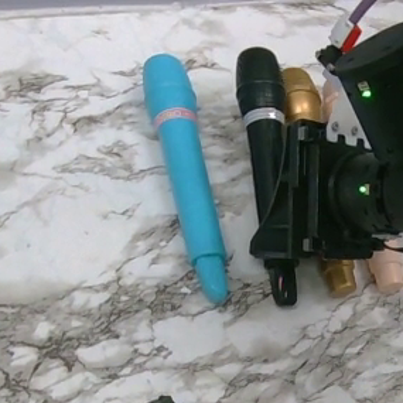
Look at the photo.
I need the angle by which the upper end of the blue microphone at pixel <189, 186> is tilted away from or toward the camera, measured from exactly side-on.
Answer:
31 degrees away.
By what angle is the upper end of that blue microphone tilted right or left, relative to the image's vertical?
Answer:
14 degrees left.
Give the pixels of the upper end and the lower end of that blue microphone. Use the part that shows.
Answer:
<157, 54> and <218, 303>
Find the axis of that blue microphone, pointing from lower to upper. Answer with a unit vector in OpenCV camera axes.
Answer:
[-0.19, -0.86, 0.48]
